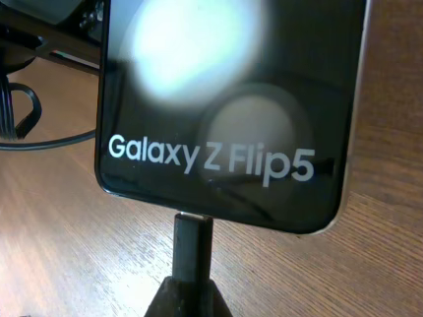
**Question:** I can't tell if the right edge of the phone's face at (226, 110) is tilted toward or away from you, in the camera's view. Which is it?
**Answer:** toward me

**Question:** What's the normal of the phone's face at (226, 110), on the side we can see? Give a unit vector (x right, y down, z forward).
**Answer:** x=-0.41, y=0.00, z=-0.91

